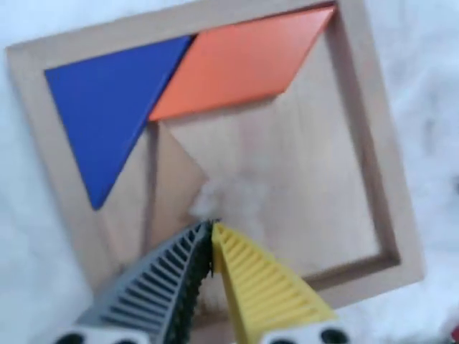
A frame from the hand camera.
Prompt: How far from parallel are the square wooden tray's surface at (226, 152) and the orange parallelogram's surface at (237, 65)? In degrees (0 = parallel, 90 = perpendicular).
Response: 4°

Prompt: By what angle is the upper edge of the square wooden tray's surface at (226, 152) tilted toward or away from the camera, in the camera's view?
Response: toward by 9°

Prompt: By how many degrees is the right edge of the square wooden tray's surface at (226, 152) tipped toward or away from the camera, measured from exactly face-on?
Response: away by 7°

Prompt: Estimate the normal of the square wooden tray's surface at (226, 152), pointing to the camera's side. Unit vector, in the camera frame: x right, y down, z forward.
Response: (0.14, 0.21, -0.97)

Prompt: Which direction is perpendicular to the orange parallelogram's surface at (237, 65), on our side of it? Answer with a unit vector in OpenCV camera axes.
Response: (0.09, 0.16, -0.98)

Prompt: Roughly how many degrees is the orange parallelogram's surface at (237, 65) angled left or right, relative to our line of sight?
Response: right by 7°

